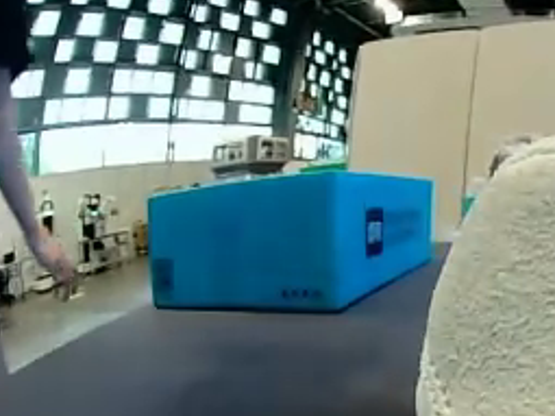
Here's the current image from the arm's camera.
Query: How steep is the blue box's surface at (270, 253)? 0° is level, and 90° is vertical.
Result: 89 degrees
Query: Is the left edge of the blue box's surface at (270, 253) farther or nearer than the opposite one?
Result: farther
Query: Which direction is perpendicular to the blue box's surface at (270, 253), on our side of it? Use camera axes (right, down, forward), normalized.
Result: (-0.55, 0.06, -0.83)
